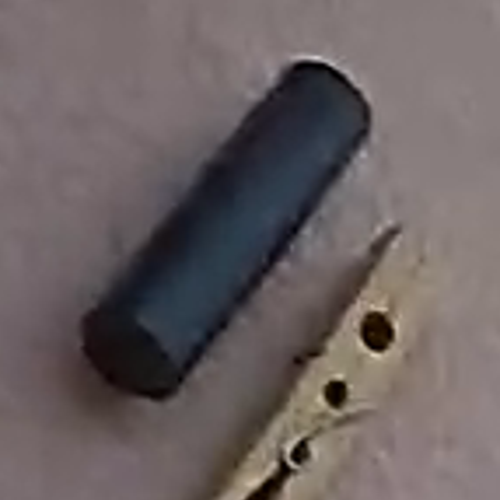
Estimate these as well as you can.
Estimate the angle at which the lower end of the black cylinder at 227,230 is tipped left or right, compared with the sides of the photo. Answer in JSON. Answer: {"direction": "left", "degrees": 38}
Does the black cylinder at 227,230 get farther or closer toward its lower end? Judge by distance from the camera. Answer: Closer.
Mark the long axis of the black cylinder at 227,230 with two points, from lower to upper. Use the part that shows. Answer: 105,381 and 343,76
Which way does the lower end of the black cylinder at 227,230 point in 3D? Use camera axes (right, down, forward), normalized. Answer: [-0.53, 0.67, -0.52]
